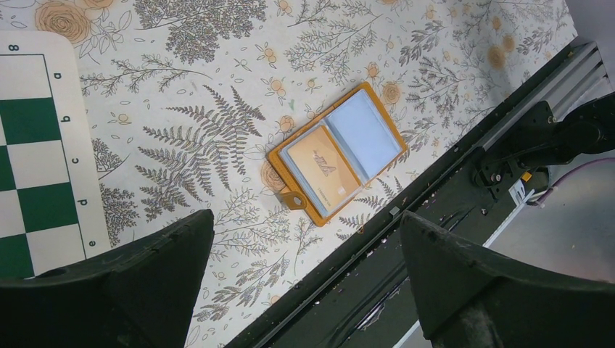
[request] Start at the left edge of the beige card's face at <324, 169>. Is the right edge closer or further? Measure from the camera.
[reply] further
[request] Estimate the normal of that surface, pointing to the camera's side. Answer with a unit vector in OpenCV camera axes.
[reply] x=0.35, y=-0.01, z=-0.94
